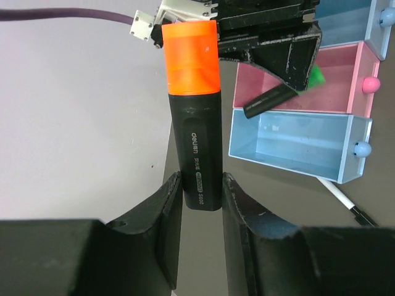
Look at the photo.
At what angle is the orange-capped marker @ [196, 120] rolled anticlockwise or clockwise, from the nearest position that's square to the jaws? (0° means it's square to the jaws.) anticlockwise by 4 degrees
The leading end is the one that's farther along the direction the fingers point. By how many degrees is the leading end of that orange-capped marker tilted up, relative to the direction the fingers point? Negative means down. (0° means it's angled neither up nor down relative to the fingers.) 63
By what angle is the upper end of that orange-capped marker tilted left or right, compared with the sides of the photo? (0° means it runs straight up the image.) left by 5 degrees
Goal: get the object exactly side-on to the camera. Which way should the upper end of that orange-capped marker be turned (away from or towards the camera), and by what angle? turn it away from the camera by 19 degrees
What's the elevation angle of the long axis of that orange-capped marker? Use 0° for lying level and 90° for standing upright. 20 degrees
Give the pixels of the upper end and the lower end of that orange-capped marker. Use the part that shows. [188, 22] and [203, 211]
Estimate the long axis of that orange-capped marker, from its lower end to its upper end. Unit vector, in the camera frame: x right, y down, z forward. (-0.08, -0.92, -0.38)
